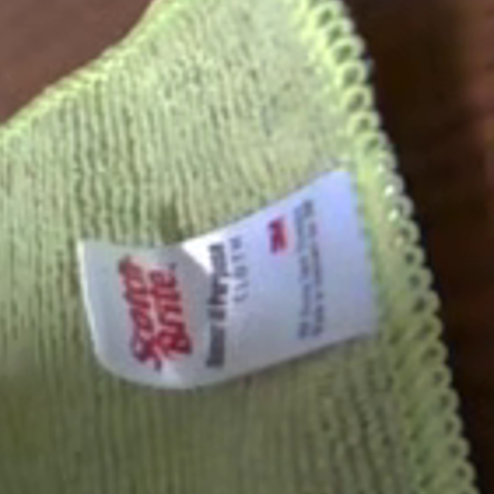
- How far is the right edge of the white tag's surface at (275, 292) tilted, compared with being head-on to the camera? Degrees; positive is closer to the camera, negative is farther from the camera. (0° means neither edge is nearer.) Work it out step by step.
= Normal (right, down, forward): [-0.56, -0.20, -0.80]
Result: 34
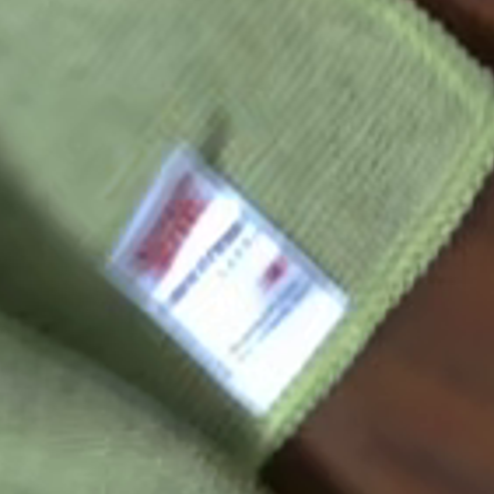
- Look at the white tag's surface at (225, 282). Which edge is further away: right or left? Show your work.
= Normal (right, down, forward): [-0.17, -0.04, -0.99]
Result: left
